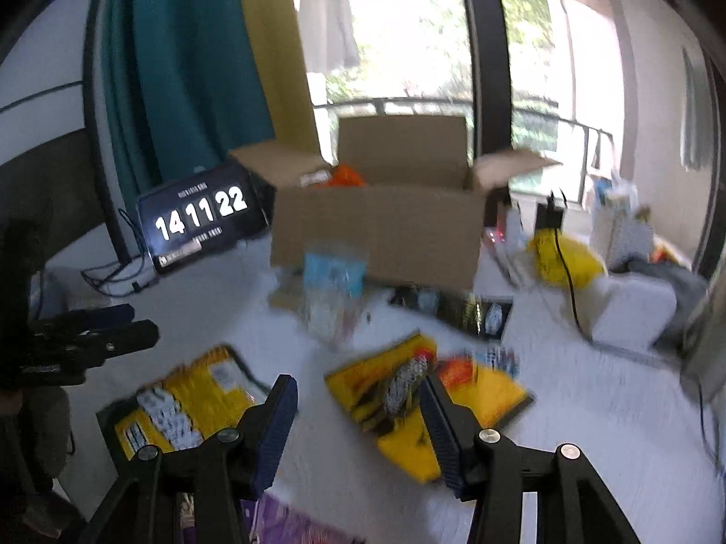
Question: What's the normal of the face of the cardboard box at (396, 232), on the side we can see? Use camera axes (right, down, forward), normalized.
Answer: (-0.25, 0.08, -0.96)

